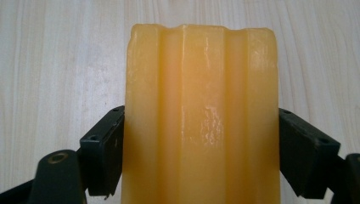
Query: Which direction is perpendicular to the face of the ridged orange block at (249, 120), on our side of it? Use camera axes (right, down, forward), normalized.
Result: (-0.01, -0.11, -0.99)
